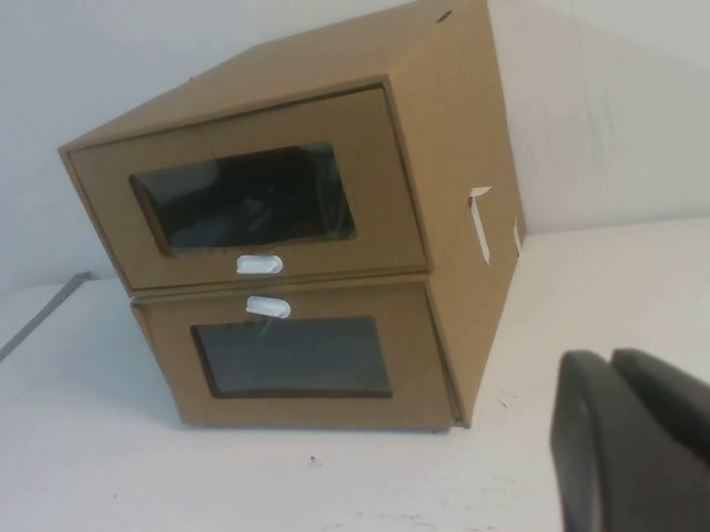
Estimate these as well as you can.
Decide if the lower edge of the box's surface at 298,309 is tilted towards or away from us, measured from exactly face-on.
Away from us.
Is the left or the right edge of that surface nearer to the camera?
The right edge.
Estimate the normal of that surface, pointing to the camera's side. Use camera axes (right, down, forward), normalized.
[-0.31, 0.51, -0.80]
